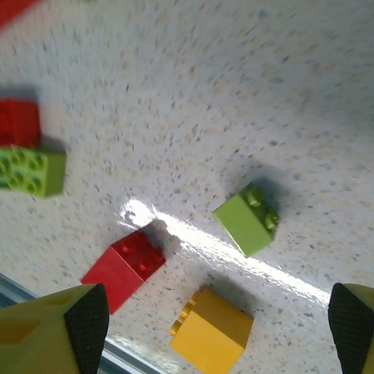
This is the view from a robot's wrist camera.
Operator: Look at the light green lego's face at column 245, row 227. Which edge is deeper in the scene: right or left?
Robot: left
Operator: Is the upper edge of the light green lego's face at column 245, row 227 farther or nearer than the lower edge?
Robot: nearer
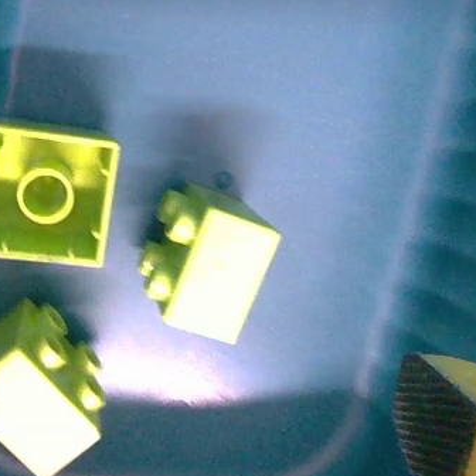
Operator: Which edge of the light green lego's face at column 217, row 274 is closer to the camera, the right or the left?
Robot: left
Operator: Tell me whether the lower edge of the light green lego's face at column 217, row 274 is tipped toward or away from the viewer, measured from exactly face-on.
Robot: away
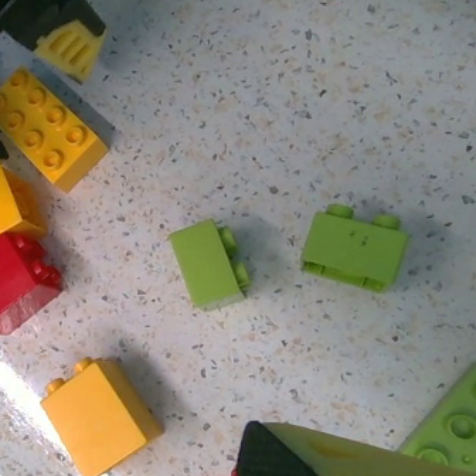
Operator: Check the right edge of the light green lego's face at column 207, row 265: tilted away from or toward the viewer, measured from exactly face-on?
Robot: toward
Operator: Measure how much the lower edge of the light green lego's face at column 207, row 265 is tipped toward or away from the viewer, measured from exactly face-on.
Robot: toward by 8 degrees
